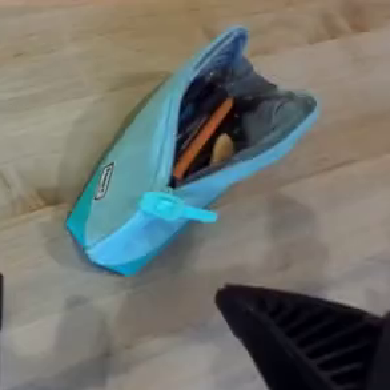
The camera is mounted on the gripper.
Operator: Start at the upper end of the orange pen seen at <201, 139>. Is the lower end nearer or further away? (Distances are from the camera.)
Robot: nearer
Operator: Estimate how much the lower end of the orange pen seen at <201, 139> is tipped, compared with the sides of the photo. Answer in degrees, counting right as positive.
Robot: -37
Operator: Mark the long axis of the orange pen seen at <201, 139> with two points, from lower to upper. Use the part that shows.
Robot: <173, 177> and <231, 98>
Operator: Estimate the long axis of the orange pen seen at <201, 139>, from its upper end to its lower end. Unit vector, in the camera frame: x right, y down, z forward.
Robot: x=-0.43, y=0.66, z=-0.61
